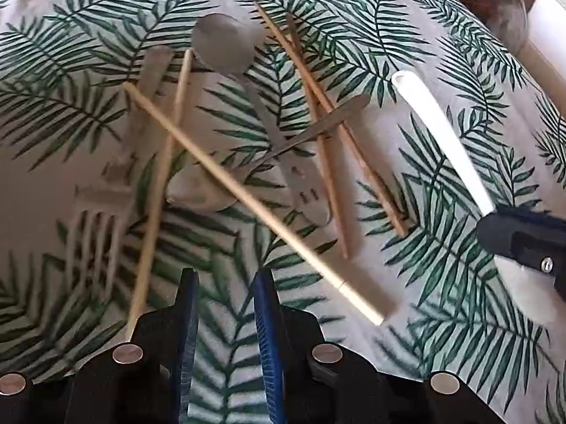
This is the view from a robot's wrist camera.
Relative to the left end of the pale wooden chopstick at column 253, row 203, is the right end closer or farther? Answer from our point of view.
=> Closer.
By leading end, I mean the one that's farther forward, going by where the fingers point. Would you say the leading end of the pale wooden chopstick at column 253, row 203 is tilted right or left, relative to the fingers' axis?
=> Left.
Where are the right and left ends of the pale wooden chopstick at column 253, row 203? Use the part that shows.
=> column 381, row 323 and column 123, row 84
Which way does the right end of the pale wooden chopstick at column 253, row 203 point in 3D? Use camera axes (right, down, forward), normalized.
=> x=0.73, y=0.67, z=-0.15
